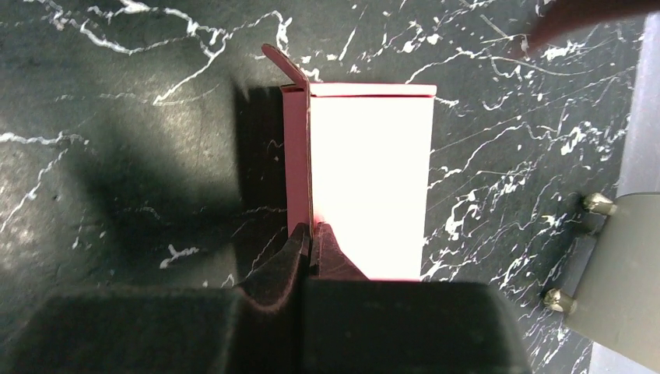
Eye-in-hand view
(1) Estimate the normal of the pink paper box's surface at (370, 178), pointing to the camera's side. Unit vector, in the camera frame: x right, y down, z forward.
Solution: [0.51, 0.24, -0.83]
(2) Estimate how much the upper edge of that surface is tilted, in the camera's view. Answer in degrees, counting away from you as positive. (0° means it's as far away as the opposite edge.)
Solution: -16
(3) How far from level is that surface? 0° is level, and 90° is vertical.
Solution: 5 degrees
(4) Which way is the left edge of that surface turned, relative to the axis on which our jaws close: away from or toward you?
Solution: toward me
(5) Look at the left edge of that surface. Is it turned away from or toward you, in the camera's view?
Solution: toward me
